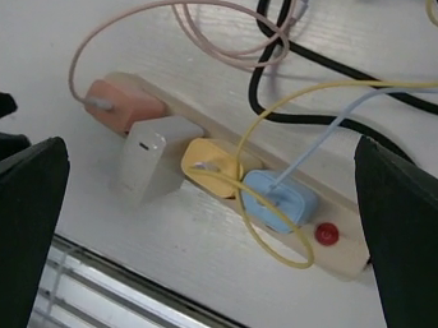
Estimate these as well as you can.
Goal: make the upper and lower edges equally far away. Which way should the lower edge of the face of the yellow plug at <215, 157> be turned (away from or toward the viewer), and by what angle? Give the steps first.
Normal (right, down, forward): x=-0.38, y=-0.05, z=-0.92
Result: turn it away from the viewer by 4°
